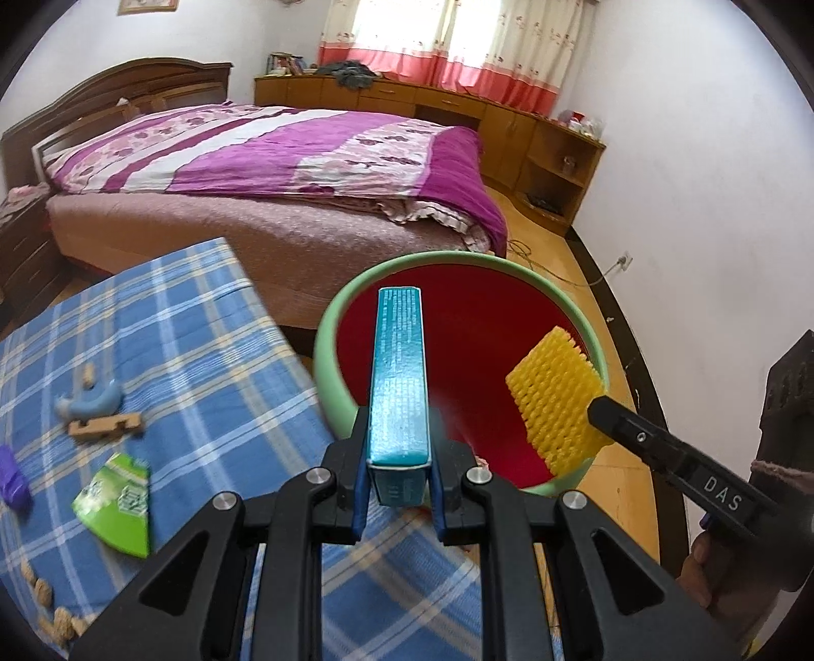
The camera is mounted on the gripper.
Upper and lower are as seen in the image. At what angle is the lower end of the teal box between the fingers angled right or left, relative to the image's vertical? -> right by 1°
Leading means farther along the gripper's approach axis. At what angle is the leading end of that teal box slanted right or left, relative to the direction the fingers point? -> left by 2°
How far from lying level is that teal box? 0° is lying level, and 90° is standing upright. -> 1°
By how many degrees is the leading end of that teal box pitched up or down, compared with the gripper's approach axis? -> up by 31°
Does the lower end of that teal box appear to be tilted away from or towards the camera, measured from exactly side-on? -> towards
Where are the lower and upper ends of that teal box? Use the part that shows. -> column 400, row 506 and column 395, row 287
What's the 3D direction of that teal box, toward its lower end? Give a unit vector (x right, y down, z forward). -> (0.04, 0.71, -0.71)
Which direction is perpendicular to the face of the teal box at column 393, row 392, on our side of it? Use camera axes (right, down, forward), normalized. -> (-0.04, -0.72, -0.70)
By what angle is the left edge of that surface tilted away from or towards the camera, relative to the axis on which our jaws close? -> away by 3°
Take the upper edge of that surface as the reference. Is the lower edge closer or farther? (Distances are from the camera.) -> closer
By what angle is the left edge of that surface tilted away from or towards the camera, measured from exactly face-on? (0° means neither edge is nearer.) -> away by 5°
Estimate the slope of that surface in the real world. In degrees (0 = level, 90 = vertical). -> 13°
